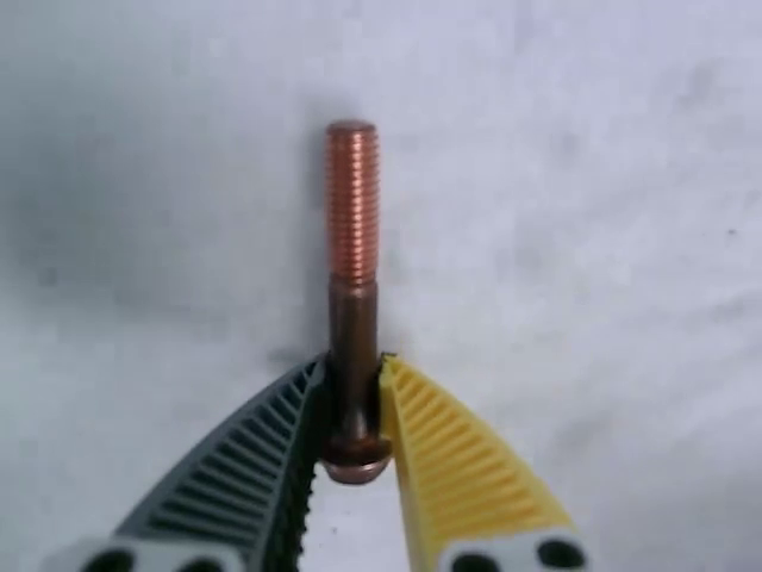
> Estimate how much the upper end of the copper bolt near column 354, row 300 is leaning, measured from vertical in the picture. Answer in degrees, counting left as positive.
1
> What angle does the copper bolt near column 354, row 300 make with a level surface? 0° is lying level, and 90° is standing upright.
7 degrees
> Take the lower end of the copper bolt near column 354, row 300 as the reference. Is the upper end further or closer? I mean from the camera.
closer
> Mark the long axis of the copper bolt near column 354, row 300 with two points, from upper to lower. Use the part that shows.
column 352, row 120 and column 356, row 483
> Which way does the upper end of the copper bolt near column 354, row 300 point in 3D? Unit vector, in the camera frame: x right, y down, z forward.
x=0.01, y=-0.91, z=-0.40
